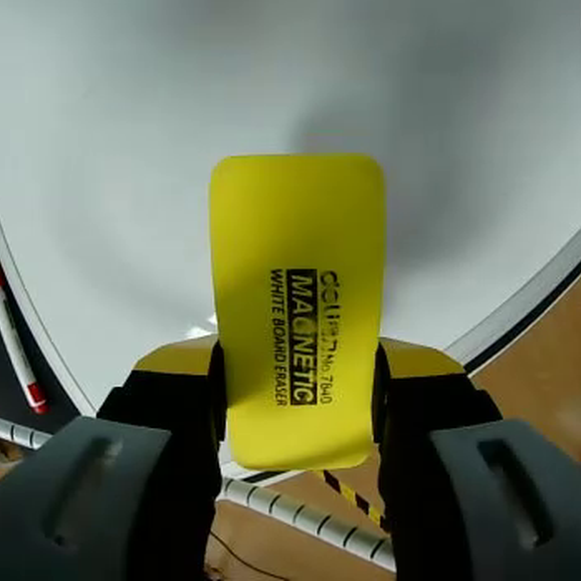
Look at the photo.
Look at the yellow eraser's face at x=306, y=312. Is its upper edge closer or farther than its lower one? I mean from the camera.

Closer.

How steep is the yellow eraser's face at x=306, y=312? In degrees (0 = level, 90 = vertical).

5°.

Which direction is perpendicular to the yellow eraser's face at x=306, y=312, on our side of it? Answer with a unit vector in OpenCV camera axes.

(-0.02, 0.25, -0.97)

